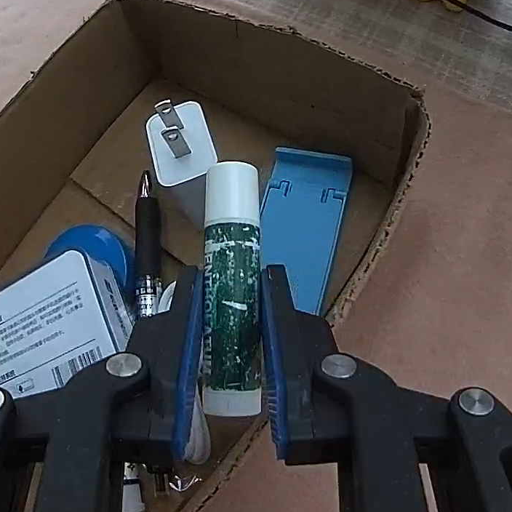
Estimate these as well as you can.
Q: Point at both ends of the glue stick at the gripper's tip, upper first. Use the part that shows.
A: (x=232, y=161) and (x=232, y=416)
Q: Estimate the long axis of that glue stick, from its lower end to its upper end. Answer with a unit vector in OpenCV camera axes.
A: (-0.02, -0.97, 0.24)
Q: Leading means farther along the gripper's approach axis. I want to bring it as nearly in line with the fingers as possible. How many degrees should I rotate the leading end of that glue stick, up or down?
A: turn it 49° down
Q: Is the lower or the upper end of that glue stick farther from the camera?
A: the upper end
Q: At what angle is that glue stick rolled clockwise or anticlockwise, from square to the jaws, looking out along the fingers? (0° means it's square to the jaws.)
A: 0°
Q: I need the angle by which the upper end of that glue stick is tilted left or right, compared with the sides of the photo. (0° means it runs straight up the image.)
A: 0°
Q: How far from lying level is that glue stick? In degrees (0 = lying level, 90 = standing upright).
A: 4°
